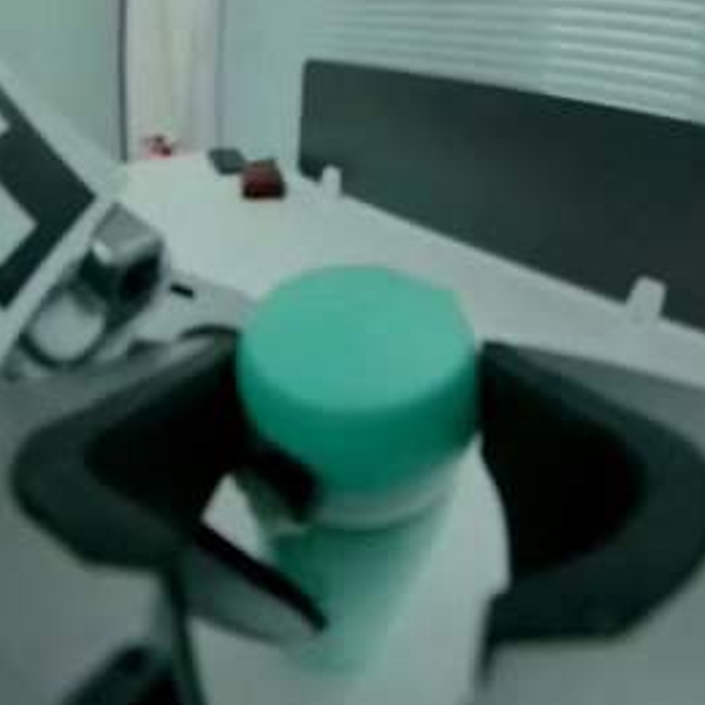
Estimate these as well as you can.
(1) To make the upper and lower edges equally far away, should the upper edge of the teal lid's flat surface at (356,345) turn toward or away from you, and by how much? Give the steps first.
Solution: Normal (right, down, forward): x=0.13, y=-0.67, z=-0.73
Result: Turn it toward me by 43 degrees.
